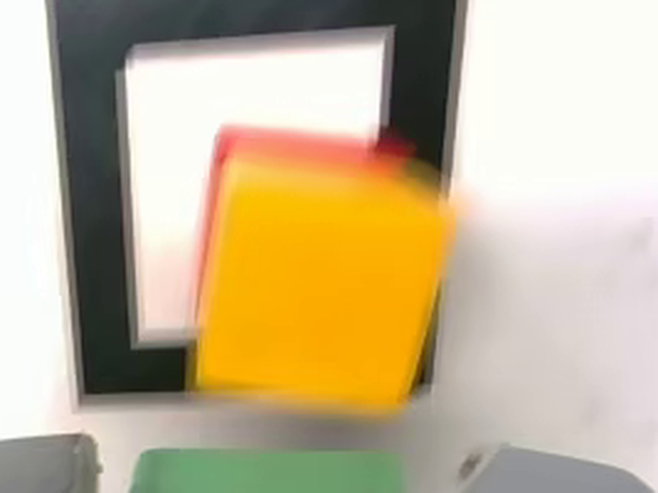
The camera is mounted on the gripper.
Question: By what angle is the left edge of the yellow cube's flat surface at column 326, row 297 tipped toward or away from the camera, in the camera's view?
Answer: 4 deg toward

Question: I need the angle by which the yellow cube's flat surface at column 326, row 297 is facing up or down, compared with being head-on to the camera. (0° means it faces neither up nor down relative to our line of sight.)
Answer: 11 deg down

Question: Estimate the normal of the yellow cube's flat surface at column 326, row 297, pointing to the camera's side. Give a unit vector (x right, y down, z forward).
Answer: x=0.08, y=0.14, z=-0.99

